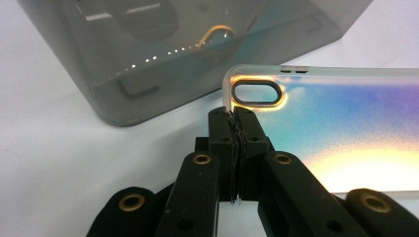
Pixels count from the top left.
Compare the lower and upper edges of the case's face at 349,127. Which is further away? upper
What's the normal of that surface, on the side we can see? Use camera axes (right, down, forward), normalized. [0.01, -0.32, -0.95]
